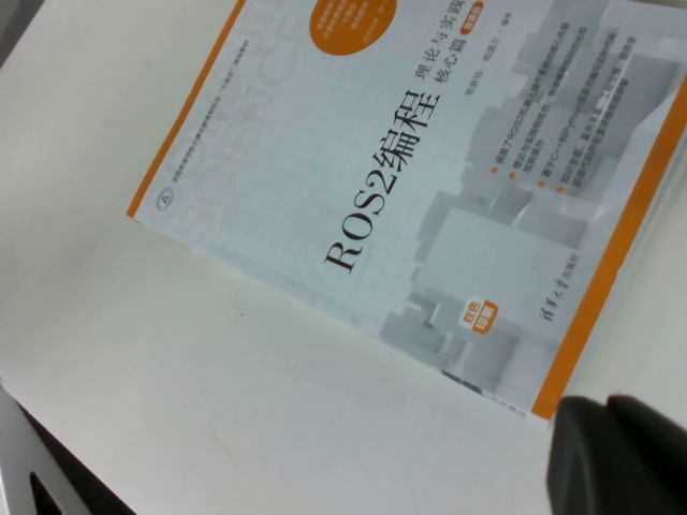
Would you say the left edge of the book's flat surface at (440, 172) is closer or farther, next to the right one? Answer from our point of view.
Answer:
Farther
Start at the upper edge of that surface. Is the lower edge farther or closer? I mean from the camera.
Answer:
Closer
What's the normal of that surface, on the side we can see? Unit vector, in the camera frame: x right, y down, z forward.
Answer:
(-0.39, -0.30, -0.87)
